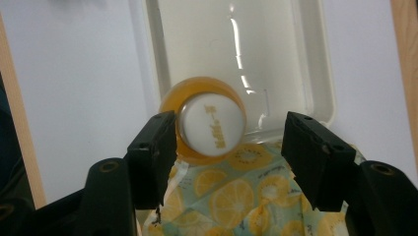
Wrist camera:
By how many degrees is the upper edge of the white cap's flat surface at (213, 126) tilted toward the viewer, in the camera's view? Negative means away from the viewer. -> 7
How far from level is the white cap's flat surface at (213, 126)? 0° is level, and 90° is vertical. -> 5°
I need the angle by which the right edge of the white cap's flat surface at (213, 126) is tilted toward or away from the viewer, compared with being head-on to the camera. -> away by 7°
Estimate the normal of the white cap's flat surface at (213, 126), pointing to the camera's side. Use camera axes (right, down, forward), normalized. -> [0.10, 0.09, -0.99]
